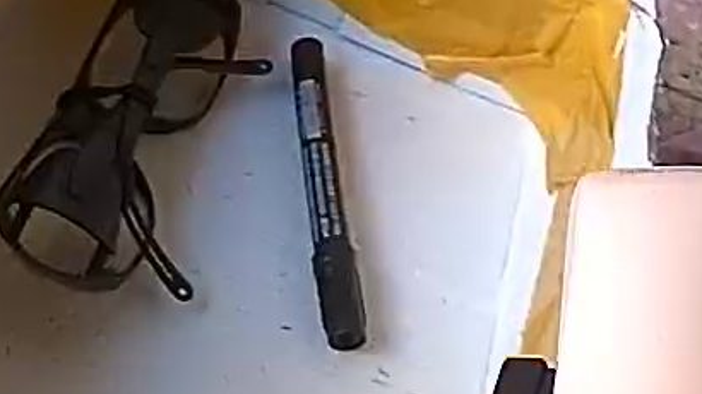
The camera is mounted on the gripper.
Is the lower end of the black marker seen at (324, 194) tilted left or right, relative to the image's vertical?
right
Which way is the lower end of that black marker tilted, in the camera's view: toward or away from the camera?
toward
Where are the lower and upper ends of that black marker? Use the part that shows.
(350, 350) and (303, 37)
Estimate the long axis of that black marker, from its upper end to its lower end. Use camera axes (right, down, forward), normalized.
x=0.14, y=0.81, z=-0.57
